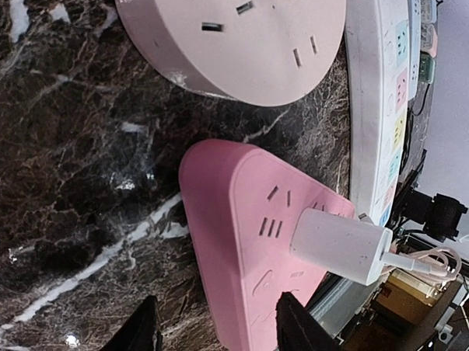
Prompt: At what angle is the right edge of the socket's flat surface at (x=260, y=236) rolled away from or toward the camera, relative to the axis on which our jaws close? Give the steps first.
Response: Normal (right, down, forward): (0.70, 0.19, -0.69)
Line between the fingertips: (1.00, -0.02, 0.06)
Result: away by 41°

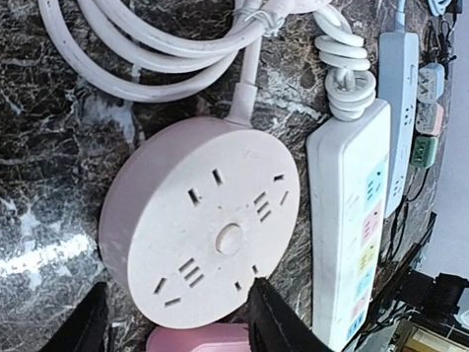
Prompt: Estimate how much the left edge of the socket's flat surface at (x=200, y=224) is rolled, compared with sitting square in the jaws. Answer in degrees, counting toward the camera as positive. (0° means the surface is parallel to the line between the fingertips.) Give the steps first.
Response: Normal (right, down, forward): (0.67, 0.30, -0.67)
Line between the fingertips: (0.99, -0.03, 0.16)
Result: 33

